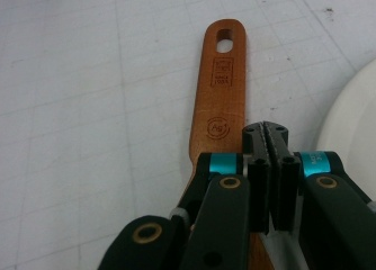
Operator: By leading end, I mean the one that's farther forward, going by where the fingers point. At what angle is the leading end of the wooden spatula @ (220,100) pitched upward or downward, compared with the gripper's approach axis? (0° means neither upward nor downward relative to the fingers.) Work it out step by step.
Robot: Ends: upper (228,19); lower (212,175)
Axis, lower to upper (right, down, forward): (0.14, -0.86, 0.48)
Fingers: (0.18, -0.31, 0.93)
Result: 42° up
